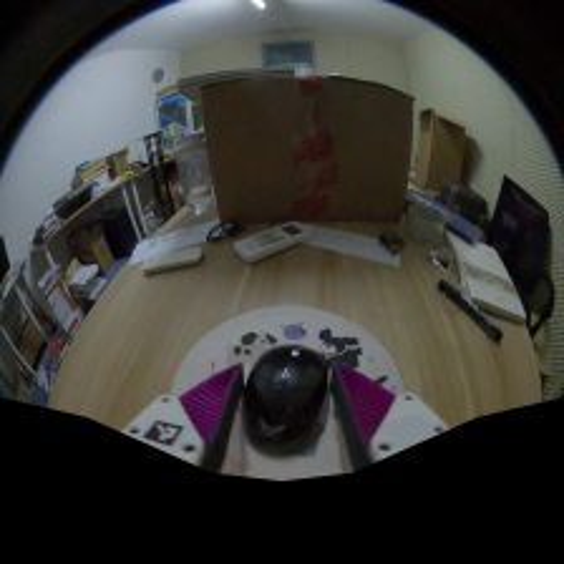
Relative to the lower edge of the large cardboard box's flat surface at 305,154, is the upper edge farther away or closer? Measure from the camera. Closer
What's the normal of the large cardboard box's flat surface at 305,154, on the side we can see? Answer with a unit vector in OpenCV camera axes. [0.01, 0.66, -0.75]
